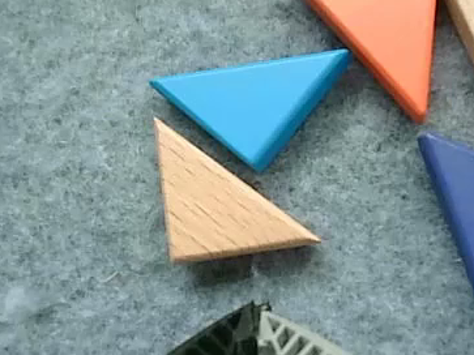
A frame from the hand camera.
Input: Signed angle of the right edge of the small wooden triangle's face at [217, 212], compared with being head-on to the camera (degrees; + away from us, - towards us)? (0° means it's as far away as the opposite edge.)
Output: -15
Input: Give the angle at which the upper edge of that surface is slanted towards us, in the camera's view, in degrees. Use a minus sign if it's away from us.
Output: -7
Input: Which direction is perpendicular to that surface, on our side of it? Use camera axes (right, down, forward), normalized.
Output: (-0.23, -0.18, -0.96)
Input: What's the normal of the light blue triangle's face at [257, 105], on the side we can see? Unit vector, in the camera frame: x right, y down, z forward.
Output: (-0.25, -0.19, -0.95)
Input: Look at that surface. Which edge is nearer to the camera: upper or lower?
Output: Lower.
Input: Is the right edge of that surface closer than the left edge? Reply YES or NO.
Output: YES
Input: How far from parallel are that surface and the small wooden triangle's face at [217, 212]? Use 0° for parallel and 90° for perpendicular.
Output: 1°.
